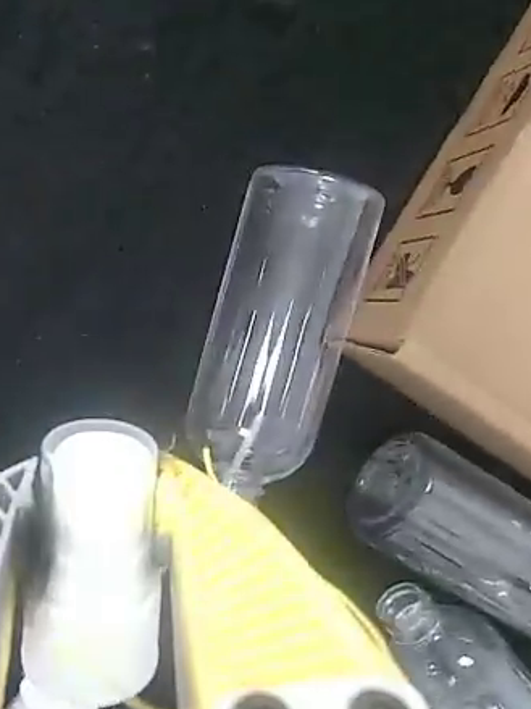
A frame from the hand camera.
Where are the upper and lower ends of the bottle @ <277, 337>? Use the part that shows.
<325, 172> and <233, 493>
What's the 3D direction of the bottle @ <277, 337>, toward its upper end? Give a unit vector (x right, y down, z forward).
(0.27, -0.96, -0.01)
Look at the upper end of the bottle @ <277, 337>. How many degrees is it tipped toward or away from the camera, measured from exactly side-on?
Away by 1 degree
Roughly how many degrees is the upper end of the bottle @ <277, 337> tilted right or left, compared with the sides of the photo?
Right by 16 degrees
